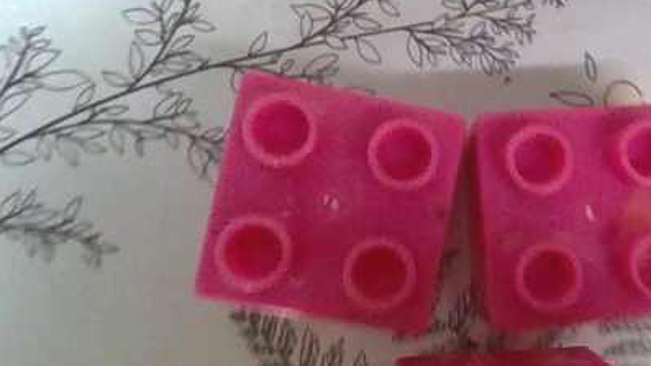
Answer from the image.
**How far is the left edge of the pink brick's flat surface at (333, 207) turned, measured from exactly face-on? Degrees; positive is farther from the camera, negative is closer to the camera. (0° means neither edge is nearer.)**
4

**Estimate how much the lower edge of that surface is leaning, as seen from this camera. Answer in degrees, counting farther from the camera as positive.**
-2

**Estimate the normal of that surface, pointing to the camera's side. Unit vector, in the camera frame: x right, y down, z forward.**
(-0.08, -0.07, -0.99)

